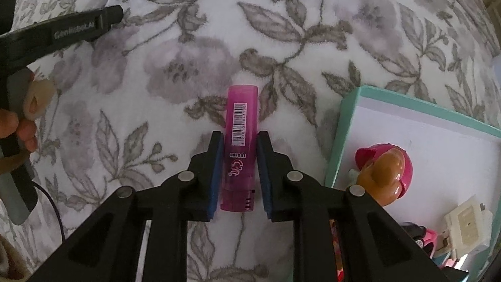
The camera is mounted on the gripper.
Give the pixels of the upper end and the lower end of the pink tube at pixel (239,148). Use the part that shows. (240,84) and (238,212)
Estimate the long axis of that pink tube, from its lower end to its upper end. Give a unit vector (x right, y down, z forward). x=0.00, y=-1.00, z=0.05
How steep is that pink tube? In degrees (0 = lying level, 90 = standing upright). 1°.
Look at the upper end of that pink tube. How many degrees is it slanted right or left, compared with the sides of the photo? 1° right.
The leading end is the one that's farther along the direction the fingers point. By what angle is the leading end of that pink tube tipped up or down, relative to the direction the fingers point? 56° up.
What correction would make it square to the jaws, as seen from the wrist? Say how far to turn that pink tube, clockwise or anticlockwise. Turn it 1° anticlockwise.
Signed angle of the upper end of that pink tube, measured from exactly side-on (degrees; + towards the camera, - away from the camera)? -1
